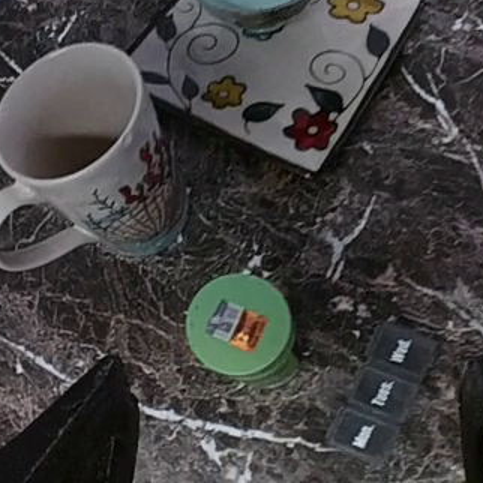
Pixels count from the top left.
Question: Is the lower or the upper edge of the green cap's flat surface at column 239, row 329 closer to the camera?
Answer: Lower.

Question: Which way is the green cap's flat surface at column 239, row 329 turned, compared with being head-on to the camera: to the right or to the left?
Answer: Left.

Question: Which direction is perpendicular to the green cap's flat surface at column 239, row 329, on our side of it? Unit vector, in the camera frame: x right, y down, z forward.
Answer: x=-0.16, y=-0.35, z=-0.92

